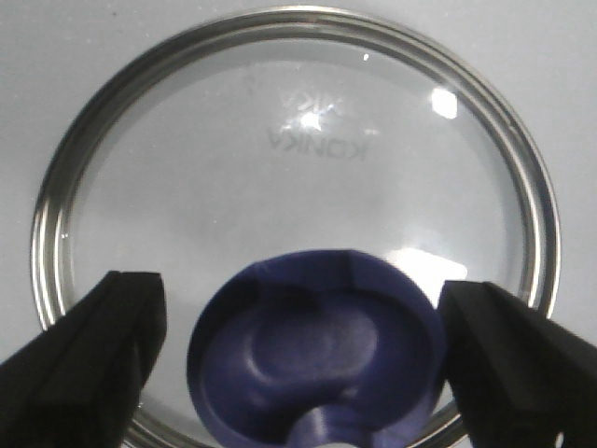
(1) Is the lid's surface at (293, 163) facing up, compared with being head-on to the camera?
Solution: nope
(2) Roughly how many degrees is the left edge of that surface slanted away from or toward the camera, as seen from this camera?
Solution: toward the camera by 2°
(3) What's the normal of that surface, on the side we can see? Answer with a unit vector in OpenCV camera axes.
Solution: (0.05, 0.28, -0.96)
